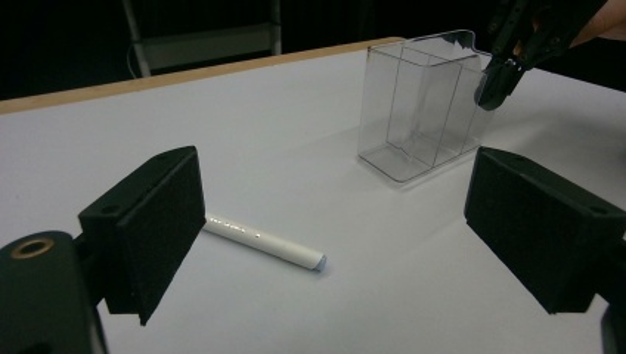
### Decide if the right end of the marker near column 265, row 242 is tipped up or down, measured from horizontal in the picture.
down

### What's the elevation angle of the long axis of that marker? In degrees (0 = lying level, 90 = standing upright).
1 deg

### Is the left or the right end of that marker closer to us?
the right end

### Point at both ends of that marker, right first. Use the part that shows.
column 325, row 263 and column 203, row 221

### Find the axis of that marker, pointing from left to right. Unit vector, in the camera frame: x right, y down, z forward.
(0.92, 0.25, -0.29)

